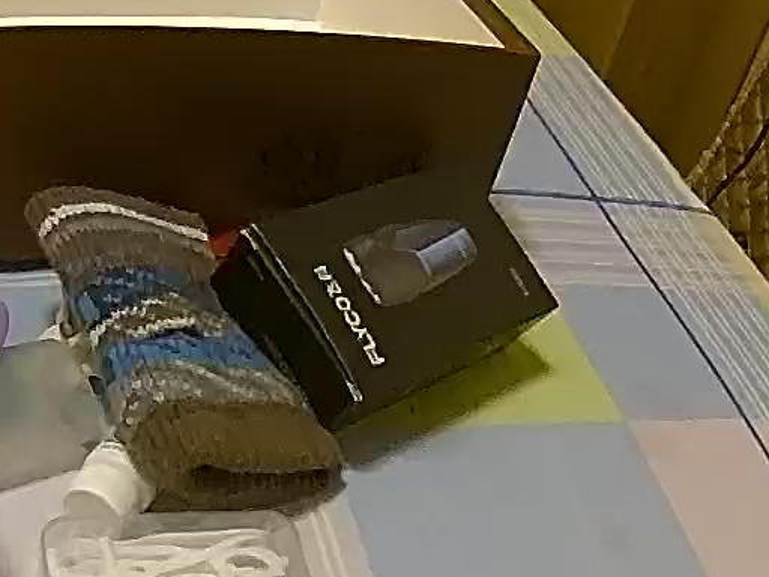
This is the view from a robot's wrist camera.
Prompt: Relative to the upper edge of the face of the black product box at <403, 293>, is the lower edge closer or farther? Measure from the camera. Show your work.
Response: Normal (right, down, forward): [0.51, -0.50, -0.70]
Result: closer

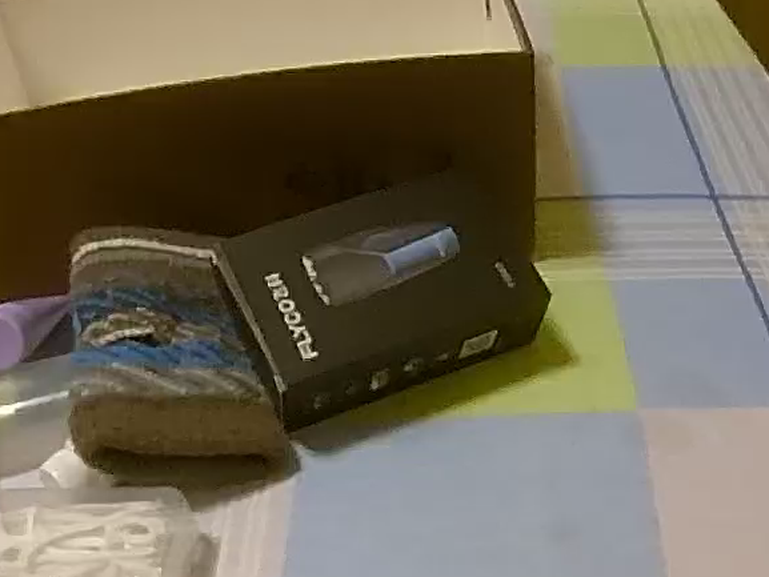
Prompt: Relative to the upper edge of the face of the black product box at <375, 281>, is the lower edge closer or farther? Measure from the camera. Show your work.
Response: Normal (right, down, forward): [0.15, -0.59, -0.79]
Result: closer

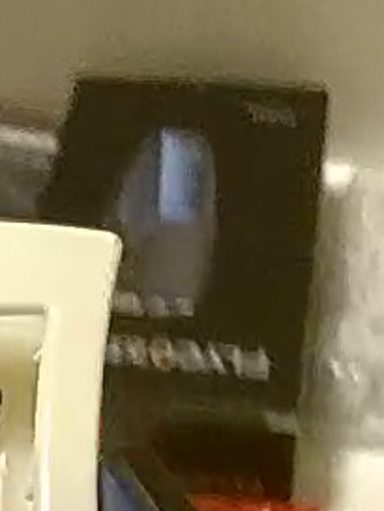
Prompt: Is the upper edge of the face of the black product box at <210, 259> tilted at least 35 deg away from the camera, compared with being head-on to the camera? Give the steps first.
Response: Normal (right, down, forward): [-0.02, -0.69, -0.72]
Result: yep

